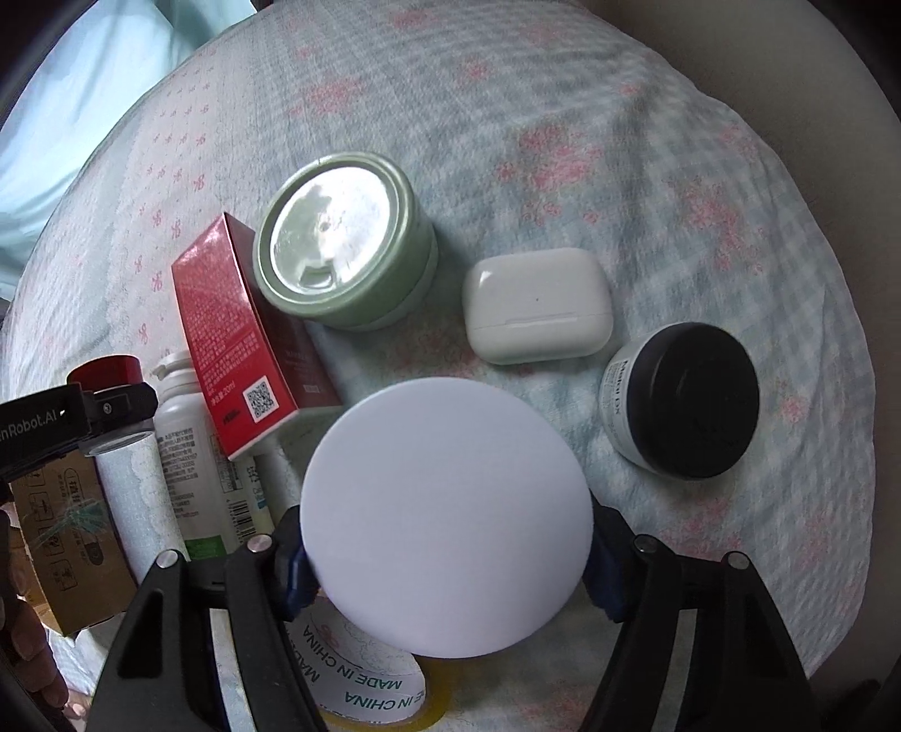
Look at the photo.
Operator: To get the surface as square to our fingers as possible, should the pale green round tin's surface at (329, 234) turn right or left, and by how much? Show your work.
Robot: Normal (right, down, forward): x=-0.18, y=-0.05, z=-0.98
Fingers: x=0.00, y=-0.20, z=0.98
Result: turn it right by 11°
